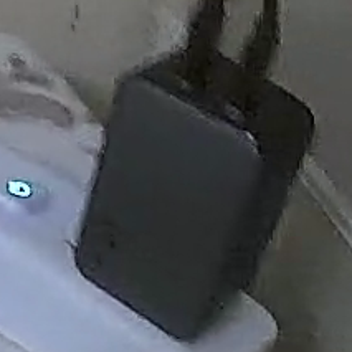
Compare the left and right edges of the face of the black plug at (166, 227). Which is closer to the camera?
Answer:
right
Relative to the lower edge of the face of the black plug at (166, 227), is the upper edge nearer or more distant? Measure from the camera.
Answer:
nearer
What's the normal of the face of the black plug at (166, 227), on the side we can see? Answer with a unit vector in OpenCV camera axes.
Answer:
[-0.40, 0.38, -0.84]
